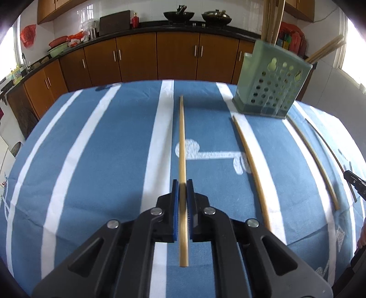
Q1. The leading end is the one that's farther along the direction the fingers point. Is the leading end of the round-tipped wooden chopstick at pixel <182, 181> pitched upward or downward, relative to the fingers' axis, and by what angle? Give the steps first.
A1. Ends: upper <181, 95>; lower <184, 266>
Axis, lower to upper (right, down, forward): x=-0.01, y=-0.69, z=0.72
Fingers: x=-0.01, y=-0.26, z=0.97
Result: 29° up

